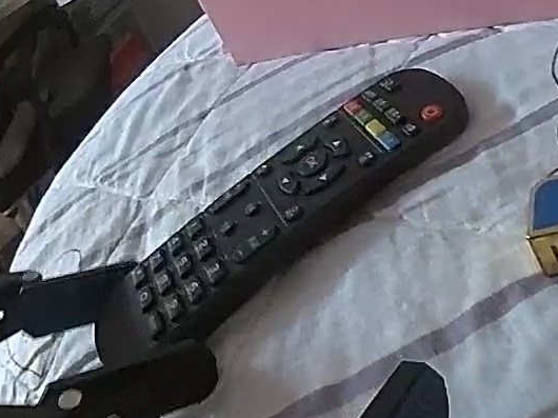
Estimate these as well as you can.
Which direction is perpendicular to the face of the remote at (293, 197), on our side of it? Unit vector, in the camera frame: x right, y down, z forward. x=-0.47, y=-0.63, z=-0.61
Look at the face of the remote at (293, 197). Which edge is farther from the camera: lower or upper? Upper
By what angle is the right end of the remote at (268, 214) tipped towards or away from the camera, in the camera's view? 2° towards
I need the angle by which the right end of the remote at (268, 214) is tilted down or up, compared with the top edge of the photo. 39° up
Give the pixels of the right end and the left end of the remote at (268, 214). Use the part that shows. (451, 78) and (102, 363)
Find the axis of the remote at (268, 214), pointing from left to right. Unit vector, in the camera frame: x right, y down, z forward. x=0.80, y=-0.60, z=-0.01
